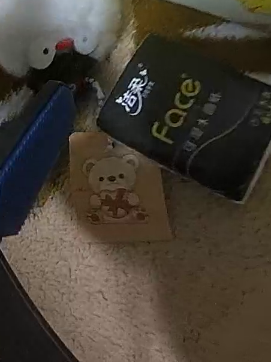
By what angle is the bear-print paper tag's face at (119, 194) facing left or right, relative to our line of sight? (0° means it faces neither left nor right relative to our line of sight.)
19 degrees left

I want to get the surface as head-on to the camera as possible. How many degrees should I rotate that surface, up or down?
Turn it 2 degrees down

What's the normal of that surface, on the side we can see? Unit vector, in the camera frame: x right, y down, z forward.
[-0.28, -0.06, -0.96]

